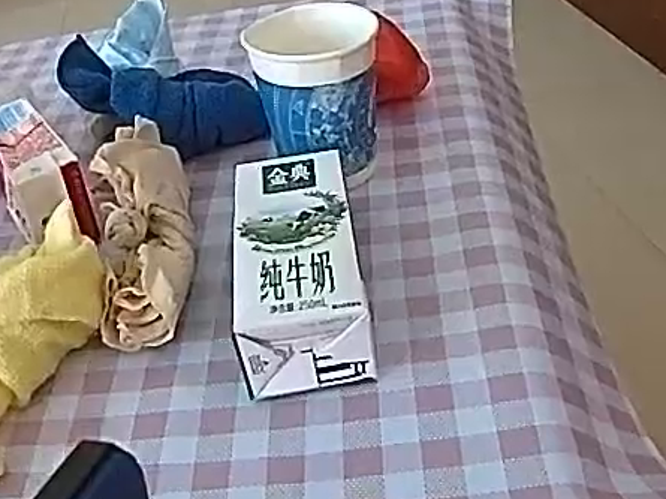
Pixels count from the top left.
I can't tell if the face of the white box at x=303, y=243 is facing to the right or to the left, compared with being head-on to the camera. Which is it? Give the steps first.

Normal (right, down, forward): (-0.13, -0.82, -0.55)
Result: To the left

